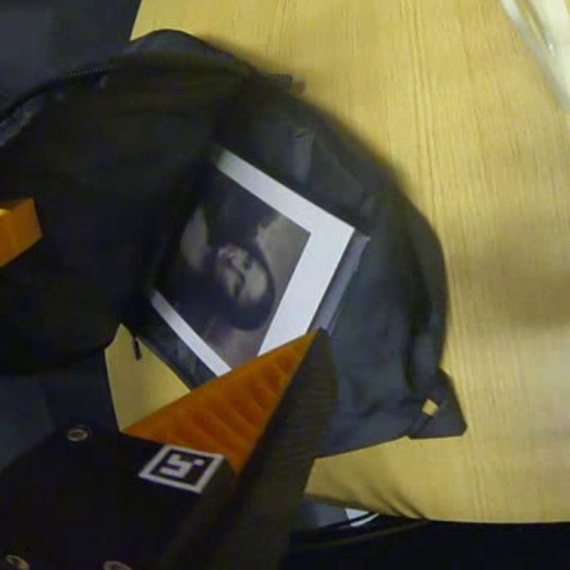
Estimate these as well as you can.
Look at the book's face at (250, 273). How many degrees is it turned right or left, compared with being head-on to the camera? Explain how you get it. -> Normal (right, down, forward): (-0.68, 0.03, -0.73)
Result: 47 degrees left.
